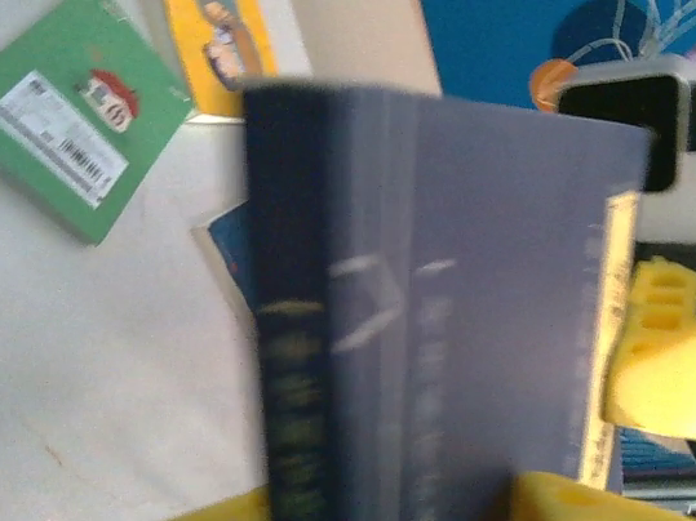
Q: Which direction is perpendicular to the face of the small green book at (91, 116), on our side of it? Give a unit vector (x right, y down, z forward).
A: x=0.86, y=-0.19, z=-0.47
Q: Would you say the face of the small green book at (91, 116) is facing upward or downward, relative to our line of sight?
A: upward
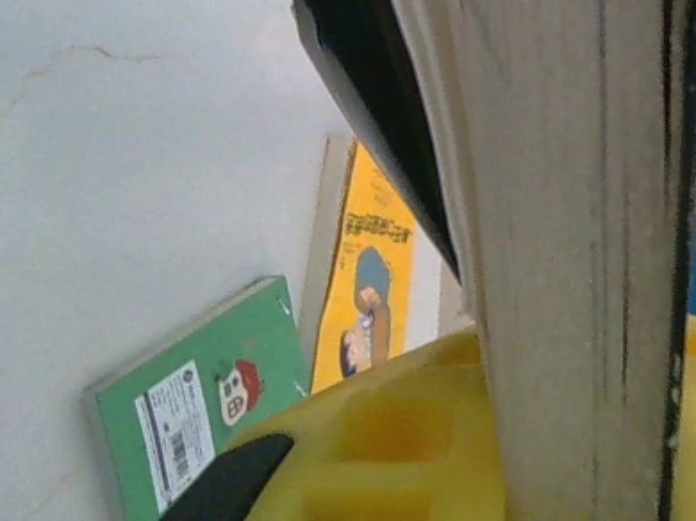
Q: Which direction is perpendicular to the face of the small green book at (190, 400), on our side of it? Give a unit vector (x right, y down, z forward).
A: x=0.84, y=-0.04, z=-0.54
